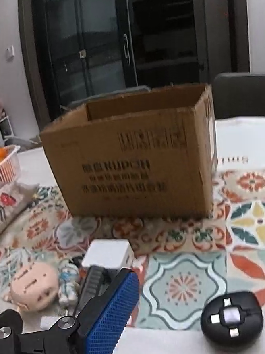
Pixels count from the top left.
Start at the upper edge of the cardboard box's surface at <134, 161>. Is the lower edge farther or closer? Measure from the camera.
farther
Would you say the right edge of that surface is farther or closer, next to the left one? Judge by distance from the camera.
closer
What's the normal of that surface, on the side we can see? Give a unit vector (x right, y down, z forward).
(-0.36, 0.54, -0.76)
